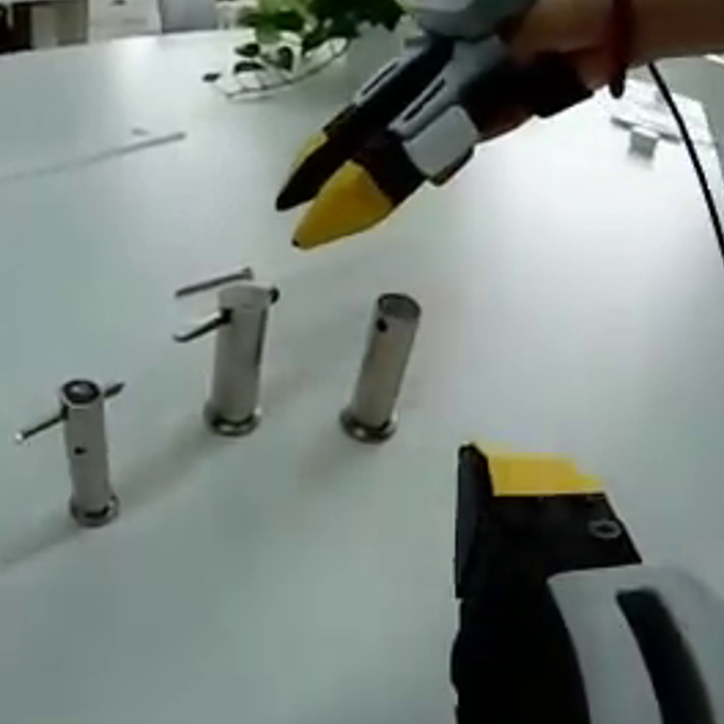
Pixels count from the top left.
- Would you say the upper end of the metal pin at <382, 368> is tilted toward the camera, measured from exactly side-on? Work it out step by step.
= Ends: upper <400, 294>; lower <362, 441>
Axis, lower to upper (right, down, forward): [0.16, -0.76, -0.63]
Result: Yes.
